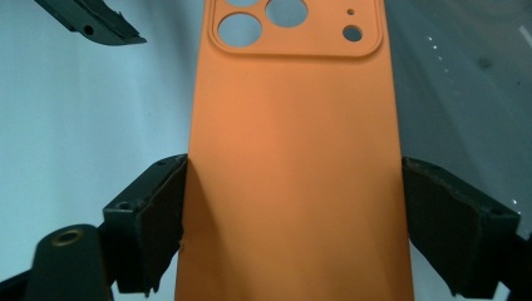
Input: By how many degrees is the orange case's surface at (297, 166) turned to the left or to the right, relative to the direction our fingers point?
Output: 1 deg to the left
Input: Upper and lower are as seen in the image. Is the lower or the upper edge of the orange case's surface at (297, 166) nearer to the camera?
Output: the lower edge
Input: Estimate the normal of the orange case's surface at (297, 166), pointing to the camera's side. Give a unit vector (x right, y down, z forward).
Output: [0.00, -0.24, -0.97]
